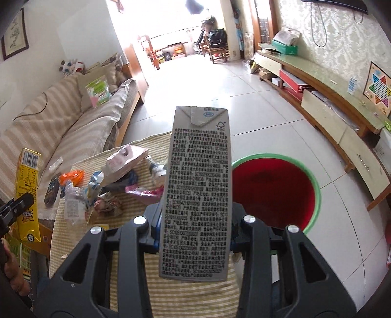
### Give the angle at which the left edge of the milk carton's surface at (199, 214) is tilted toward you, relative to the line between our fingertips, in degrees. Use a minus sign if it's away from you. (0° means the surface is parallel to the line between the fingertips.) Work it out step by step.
Normal (right, down, forward): x=0.10, y=-0.36, z=-0.93
Line between the fingertips: x=1.00, y=0.00, z=0.01
Result: 5

